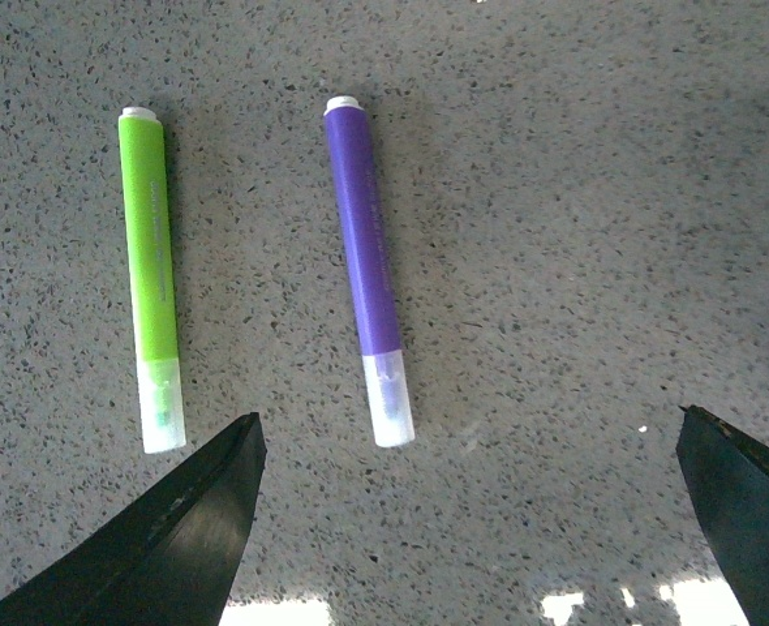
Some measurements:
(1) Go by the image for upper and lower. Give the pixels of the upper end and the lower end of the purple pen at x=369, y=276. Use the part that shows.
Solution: x=344, y=96 and x=394, y=446
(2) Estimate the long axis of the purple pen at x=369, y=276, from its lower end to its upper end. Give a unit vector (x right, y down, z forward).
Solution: [-0.14, -0.99, 0.01]
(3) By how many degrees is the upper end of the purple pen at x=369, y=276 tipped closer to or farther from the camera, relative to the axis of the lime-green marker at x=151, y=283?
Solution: 1° farther
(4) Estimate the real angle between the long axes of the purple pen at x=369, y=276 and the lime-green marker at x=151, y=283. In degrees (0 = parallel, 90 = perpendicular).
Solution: 5°
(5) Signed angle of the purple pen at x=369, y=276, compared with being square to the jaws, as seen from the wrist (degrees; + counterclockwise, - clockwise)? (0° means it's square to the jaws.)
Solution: 11
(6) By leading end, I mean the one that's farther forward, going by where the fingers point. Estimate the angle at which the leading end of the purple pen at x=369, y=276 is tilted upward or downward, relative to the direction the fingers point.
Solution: 61° up
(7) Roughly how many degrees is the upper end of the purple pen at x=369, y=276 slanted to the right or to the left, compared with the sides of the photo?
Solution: 8° left
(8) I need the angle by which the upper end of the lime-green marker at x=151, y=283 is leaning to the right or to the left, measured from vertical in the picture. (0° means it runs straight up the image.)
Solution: 4° left
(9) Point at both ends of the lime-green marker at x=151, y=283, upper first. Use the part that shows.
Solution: x=139, y=107 and x=164, y=451
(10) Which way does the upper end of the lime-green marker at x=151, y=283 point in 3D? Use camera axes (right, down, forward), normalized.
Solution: [-0.06, -1.00, -0.02]
